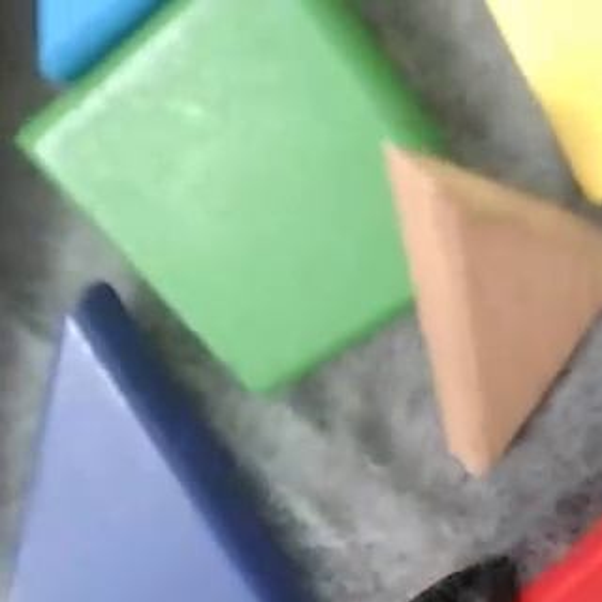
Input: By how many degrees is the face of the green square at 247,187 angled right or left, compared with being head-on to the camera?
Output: 19° left.
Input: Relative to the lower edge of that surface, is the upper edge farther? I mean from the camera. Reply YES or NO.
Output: NO
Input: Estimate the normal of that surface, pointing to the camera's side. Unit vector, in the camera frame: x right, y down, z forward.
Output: x=-0.27, y=0.30, z=-0.91
